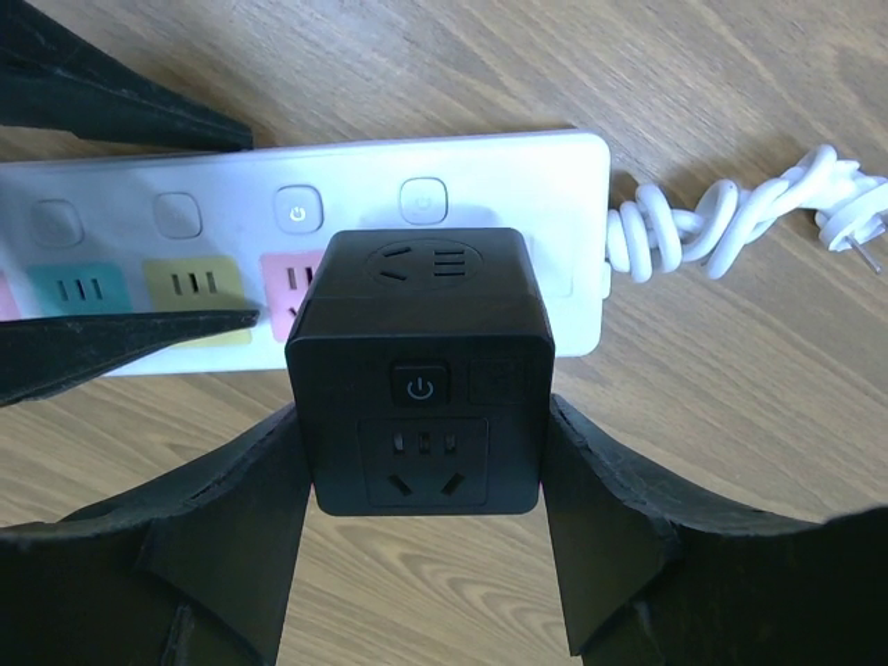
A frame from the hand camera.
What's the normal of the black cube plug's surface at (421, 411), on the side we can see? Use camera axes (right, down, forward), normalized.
(0.02, 0.49, -0.87)
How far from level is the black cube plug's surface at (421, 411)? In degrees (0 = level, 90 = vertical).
7°
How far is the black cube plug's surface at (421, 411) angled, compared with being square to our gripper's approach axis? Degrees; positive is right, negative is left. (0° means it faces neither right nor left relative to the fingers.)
2
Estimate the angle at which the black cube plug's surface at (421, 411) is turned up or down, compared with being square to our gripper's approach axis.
up by 20°
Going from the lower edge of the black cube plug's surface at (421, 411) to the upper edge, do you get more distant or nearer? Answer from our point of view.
nearer
